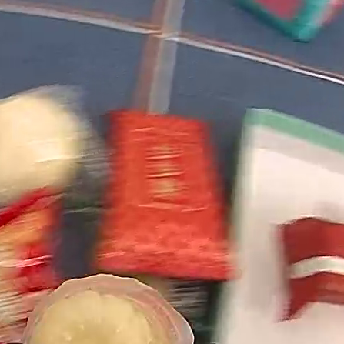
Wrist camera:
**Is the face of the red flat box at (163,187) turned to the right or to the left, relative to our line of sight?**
right

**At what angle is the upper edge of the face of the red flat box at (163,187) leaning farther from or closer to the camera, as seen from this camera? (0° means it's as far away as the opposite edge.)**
farther by 45 deg

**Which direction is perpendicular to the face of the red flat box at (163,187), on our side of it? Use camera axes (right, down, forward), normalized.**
(0.23, -0.71, -0.66)

